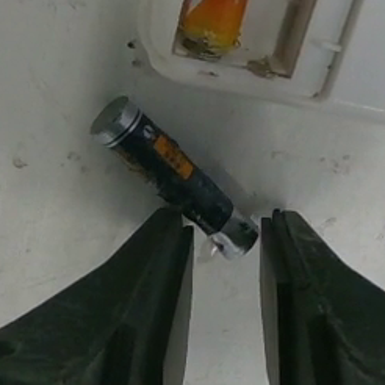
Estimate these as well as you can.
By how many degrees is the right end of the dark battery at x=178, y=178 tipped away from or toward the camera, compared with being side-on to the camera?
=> 27 degrees away from the camera.
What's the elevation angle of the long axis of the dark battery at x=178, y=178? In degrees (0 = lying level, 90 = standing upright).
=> 3 degrees.
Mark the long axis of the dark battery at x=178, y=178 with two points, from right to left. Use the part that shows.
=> x=250, y=248 and x=106, y=106
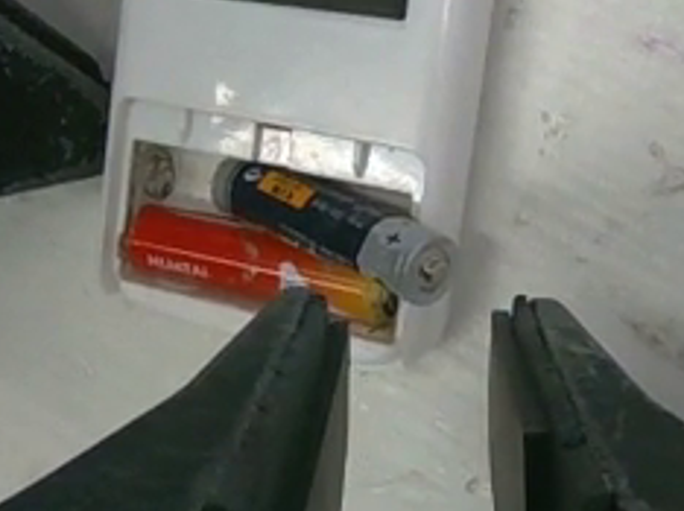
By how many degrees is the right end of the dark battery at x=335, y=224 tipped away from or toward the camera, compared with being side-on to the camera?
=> 27 degrees toward the camera.
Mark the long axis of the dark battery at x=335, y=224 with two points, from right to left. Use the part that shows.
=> x=453, y=273 and x=217, y=174
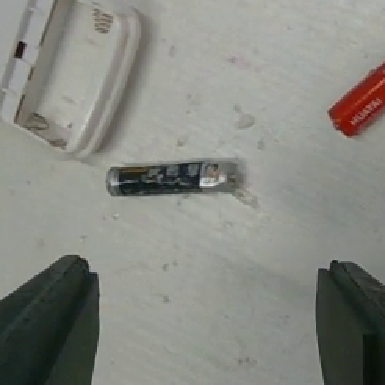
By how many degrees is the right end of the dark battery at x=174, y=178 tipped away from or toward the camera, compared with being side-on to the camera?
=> 22 degrees toward the camera.
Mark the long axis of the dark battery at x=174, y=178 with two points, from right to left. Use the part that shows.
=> x=240, y=175 and x=106, y=181
